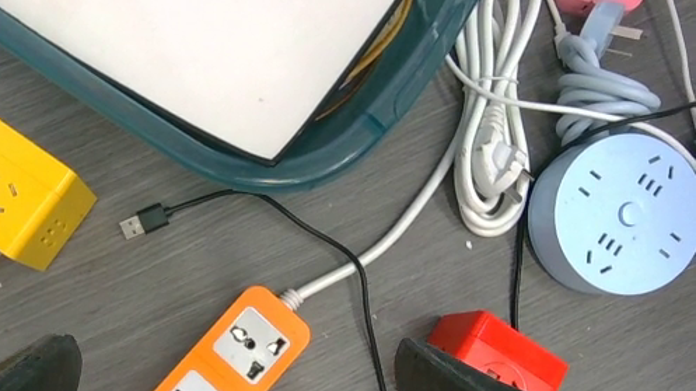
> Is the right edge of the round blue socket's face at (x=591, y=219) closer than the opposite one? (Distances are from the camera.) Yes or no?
No.
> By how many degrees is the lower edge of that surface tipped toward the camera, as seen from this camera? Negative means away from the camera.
5
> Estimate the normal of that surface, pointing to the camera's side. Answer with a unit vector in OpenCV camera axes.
(0.23, -0.13, -0.96)
